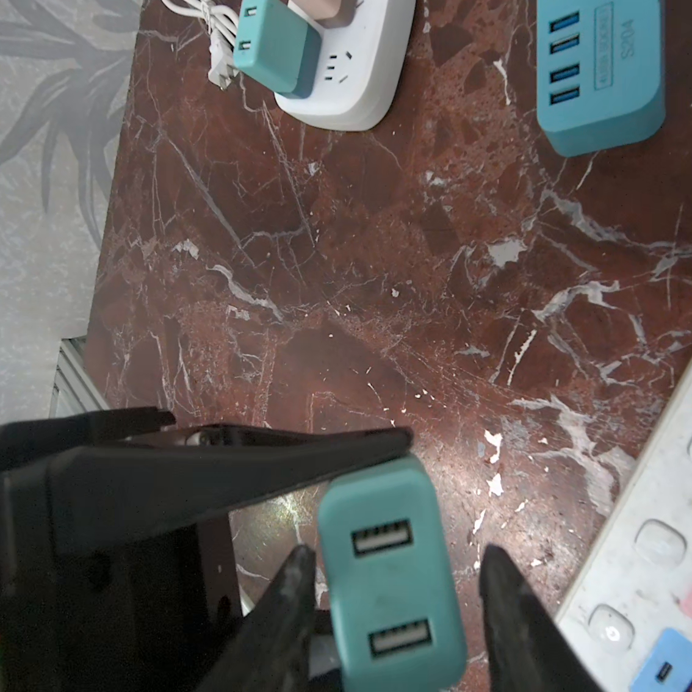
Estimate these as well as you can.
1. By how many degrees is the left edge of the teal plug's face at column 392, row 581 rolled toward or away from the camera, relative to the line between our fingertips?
toward by 1°
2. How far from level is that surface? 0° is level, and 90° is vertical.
38°
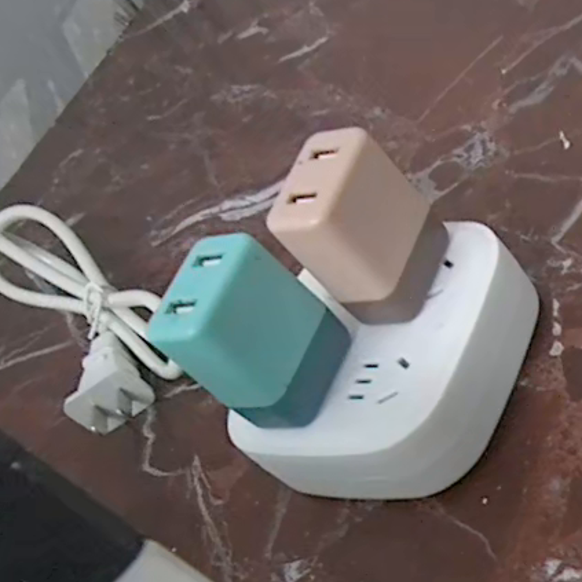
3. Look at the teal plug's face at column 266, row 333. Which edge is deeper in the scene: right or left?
right
